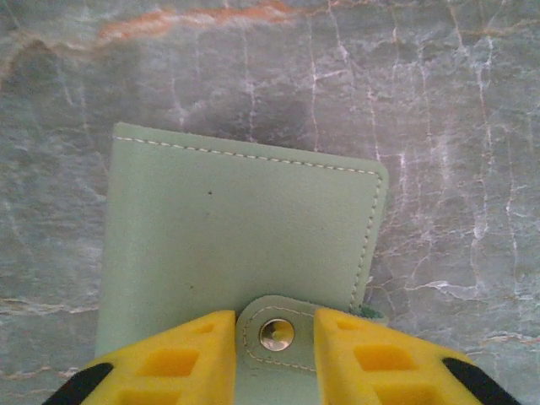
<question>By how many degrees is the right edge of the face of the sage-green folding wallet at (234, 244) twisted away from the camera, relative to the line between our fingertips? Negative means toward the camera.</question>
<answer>5</answer>
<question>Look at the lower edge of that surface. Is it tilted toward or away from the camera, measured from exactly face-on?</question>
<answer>Away.</answer>
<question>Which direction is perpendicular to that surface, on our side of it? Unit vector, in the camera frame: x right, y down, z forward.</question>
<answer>x=0.08, y=0.17, z=-0.98</answer>
